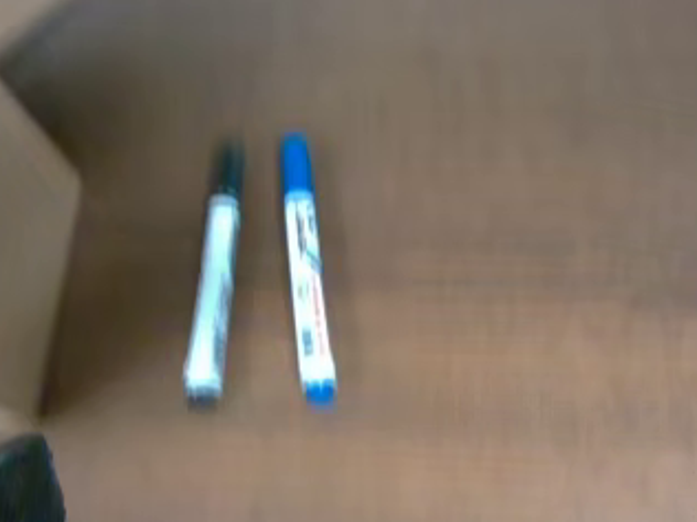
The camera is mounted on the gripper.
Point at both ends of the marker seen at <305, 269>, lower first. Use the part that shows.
<318, 407> and <293, 135>
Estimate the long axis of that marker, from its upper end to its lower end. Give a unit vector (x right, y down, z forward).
x=0.11, y=0.89, z=-0.44
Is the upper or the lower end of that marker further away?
Upper
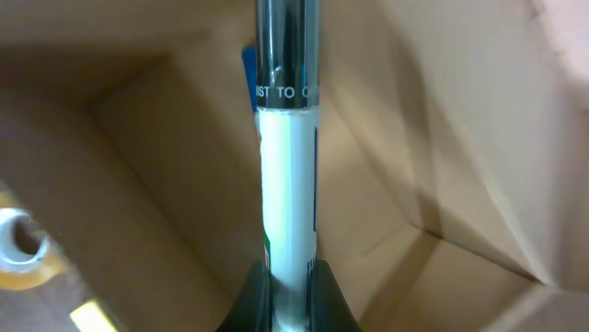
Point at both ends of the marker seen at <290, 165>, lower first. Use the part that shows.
<289, 330> and <290, 0>
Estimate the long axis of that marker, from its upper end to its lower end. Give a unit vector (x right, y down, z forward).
x=-0.01, y=0.97, z=0.25
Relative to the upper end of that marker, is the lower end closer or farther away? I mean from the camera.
Farther away
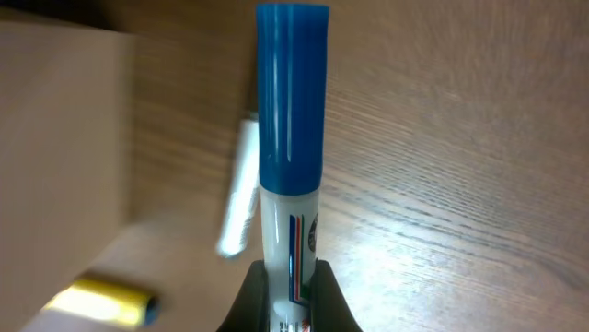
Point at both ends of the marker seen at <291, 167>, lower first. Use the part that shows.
<289, 331> and <293, 4>
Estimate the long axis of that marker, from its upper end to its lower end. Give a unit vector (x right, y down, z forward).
x=-0.01, y=0.93, z=0.36
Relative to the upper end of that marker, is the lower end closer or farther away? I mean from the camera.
Farther away
